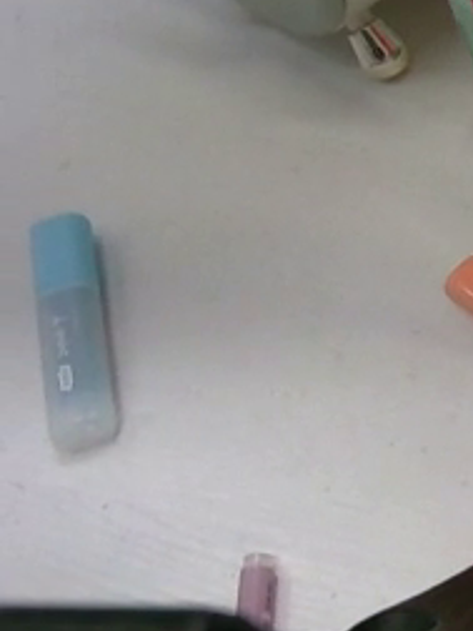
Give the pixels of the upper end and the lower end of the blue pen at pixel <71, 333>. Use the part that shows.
<56, 214> and <86, 450>
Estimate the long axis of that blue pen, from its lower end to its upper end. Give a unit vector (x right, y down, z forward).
[-0.15, -0.80, 0.58]
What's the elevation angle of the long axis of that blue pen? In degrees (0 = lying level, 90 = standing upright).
5 deg
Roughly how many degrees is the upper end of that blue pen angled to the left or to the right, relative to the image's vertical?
7 deg left
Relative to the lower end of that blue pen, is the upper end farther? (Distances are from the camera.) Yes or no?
yes
